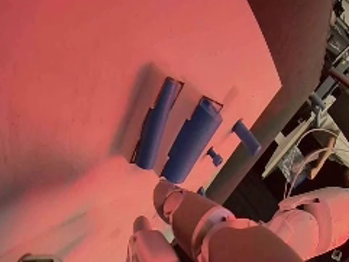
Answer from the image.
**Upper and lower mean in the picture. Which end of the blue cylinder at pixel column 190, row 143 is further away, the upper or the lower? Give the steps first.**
Ends: upper column 213, row 105; lower column 169, row 180
Axis, lower to upper (right, down, forward): [0.51, -0.79, -0.35]
Result: lower

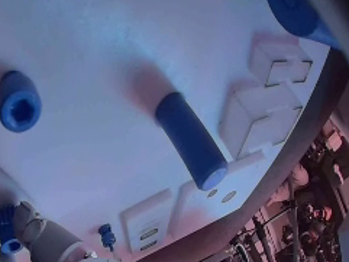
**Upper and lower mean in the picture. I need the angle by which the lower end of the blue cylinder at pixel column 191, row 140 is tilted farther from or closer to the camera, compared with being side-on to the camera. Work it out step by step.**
Ends: lower column 216, row 184; upper column 163, row 98
Axis, upper to lower (right, down, forward): [0.53, 0.68, -0.50]
Result: 27° closer

